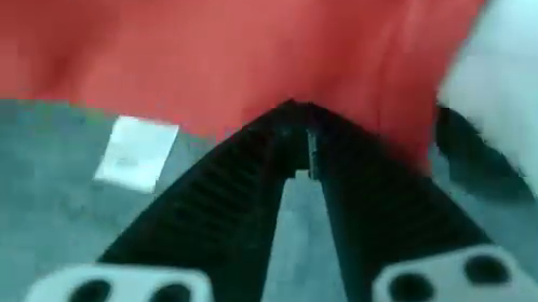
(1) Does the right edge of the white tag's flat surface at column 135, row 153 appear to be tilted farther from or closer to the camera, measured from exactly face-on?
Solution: closer to the camera
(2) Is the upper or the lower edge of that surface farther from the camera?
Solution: the lower edge
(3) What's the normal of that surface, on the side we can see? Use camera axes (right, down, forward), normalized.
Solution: (-0.15, 0.55, -0.82)
